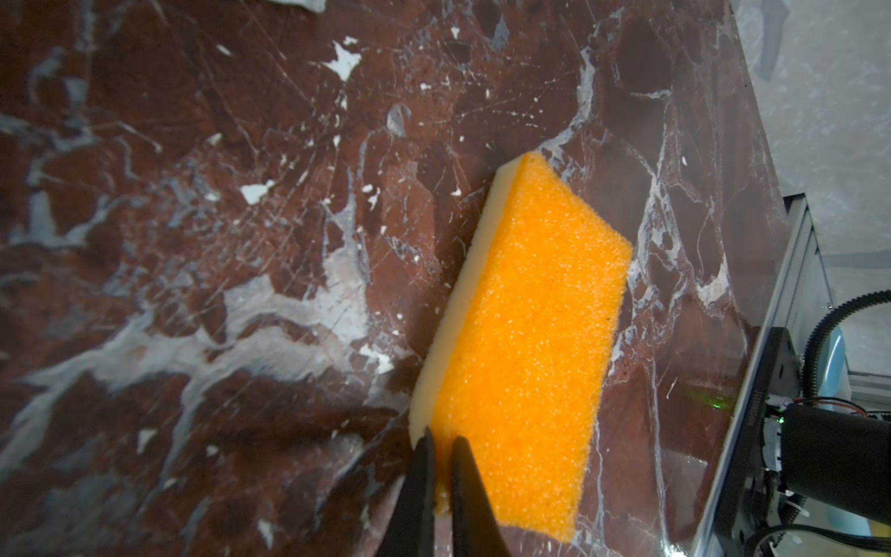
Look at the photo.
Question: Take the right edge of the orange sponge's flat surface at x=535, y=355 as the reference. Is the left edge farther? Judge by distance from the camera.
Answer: no

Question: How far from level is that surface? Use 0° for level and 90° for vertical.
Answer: 3°

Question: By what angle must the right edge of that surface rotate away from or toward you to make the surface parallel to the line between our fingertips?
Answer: turn it toward me by 28°

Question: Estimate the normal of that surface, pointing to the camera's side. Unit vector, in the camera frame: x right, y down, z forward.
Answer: (0.48, -0.09, -0.87)

